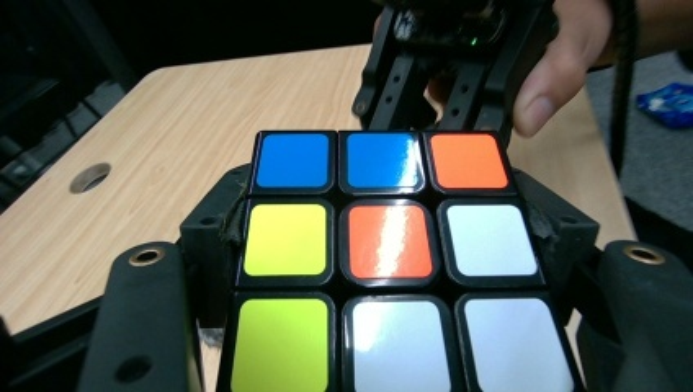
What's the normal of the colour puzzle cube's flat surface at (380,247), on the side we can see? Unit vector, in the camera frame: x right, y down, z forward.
x=-0.01, y=-0.55, z=-0.84

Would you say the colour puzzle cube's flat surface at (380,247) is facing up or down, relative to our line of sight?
up

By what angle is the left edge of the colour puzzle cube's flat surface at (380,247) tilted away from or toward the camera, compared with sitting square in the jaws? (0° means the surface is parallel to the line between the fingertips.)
away from the camera by 1°

